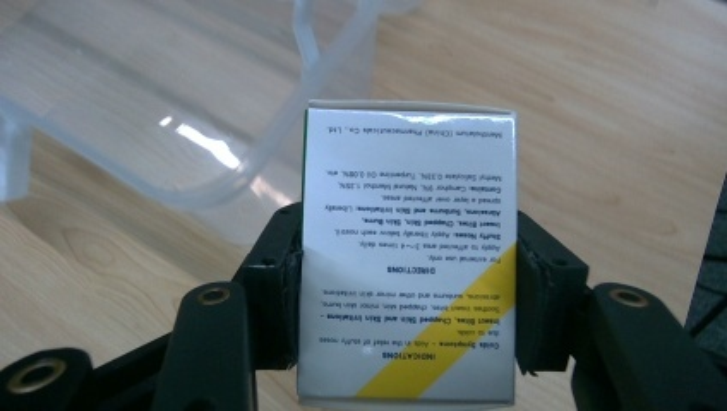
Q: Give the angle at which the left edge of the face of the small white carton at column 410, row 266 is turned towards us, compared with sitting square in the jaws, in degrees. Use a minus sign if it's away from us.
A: -3
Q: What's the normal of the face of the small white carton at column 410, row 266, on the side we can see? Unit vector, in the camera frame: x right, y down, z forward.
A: [-0.04, -0.09, -1.00]
